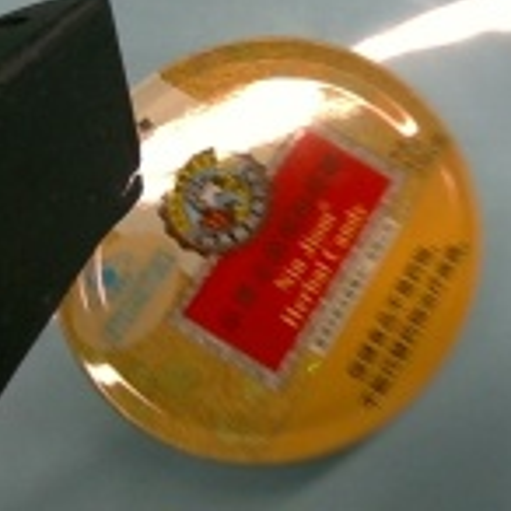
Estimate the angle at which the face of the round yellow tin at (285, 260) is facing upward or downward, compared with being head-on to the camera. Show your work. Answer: Normal (right, down, forward): [-0.11, -0.05, -0.99]
Result: 2 deg up
